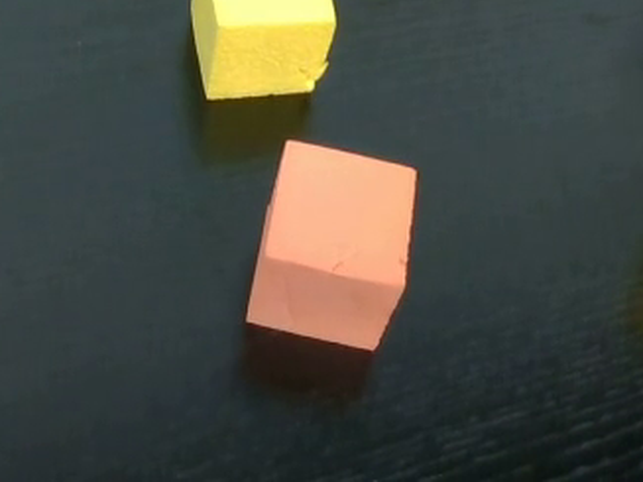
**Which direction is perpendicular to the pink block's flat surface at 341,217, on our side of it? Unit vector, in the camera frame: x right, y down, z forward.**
(0.21, -0.41, -0.89)

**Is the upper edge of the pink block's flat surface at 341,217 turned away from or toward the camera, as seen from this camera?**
away from the camera

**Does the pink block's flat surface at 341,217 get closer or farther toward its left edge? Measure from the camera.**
closer

